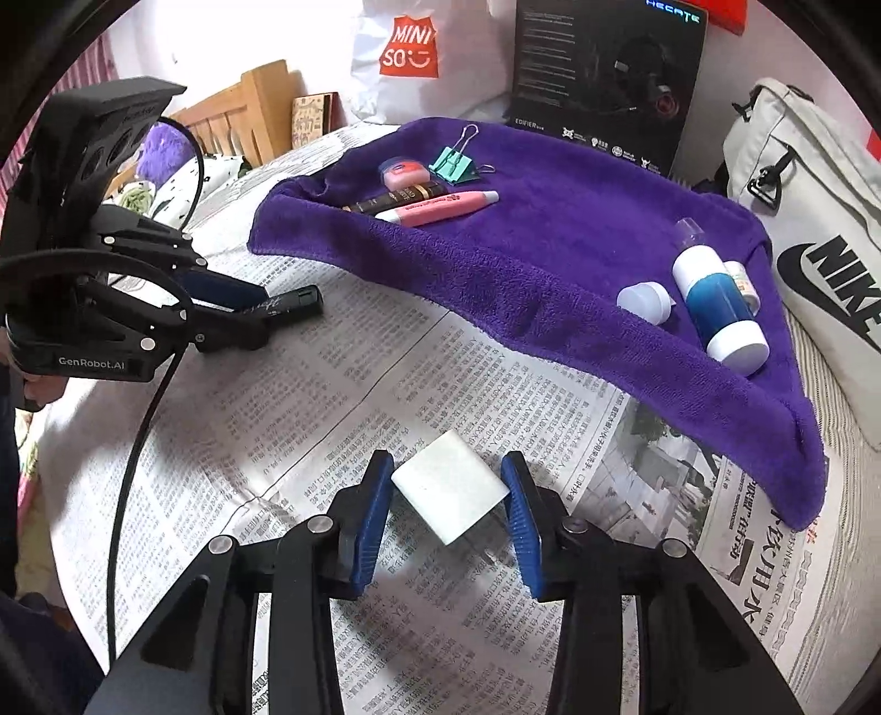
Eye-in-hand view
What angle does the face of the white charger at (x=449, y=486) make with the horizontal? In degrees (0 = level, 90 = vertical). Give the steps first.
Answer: Normal (right, down, forward): x=-0.04, y=-0.55, z=-0.83
Up: x=-0.01, y=-0.61, z=-0.79
Result: 4 degrees
